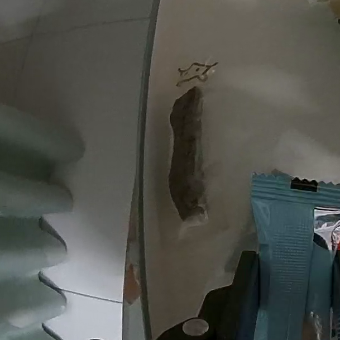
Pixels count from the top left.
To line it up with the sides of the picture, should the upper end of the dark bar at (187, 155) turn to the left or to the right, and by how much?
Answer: turn it right by 2 degrees
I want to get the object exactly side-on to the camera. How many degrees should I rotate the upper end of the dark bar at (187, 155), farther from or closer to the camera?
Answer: turn it closer to the camera by 7 degrees
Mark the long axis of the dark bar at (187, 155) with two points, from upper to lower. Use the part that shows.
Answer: (186, 86) and (190, 224)
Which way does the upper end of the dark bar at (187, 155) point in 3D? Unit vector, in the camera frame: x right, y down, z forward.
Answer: (-0.04, -1.00, 0.07)
